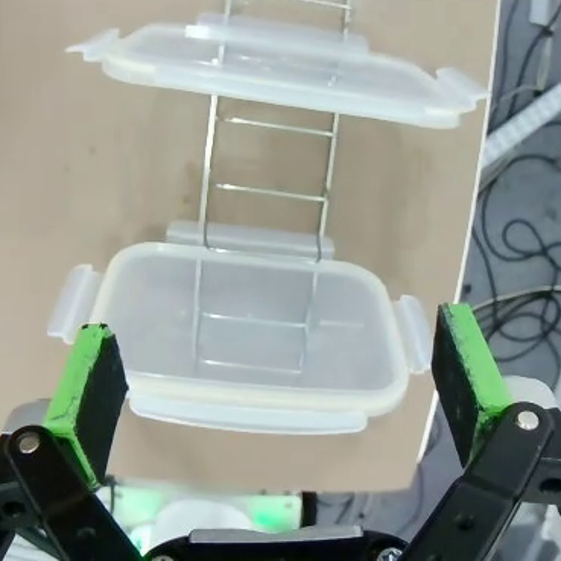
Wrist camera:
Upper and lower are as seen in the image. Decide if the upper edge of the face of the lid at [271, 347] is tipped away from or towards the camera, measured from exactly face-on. away
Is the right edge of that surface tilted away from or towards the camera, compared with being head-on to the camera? away
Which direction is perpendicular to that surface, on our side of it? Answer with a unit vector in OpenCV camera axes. [0.16, -0.82, -0.54]
